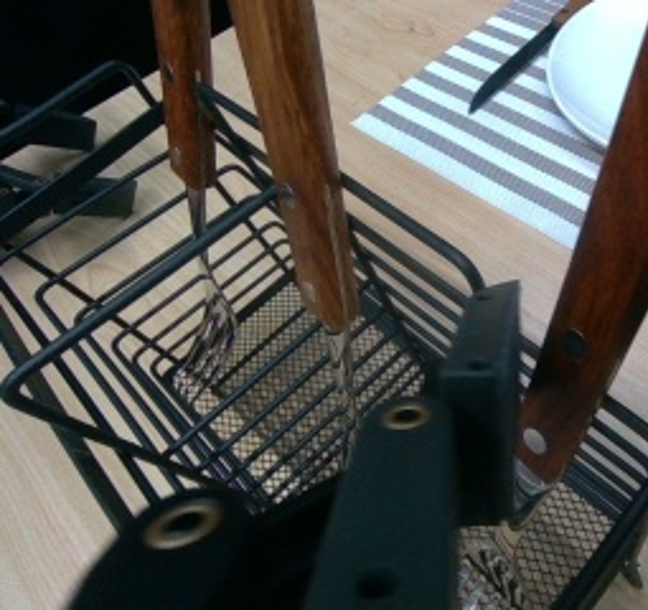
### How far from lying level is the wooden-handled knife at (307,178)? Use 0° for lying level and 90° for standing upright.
70°

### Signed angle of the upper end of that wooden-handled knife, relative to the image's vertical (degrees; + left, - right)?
12

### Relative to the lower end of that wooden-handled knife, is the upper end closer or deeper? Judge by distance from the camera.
closer

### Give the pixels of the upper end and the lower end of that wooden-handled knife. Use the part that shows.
(271,1) and (338,331)

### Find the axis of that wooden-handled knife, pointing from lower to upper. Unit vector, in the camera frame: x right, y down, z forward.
(-0.16, -0.76, -0.62)

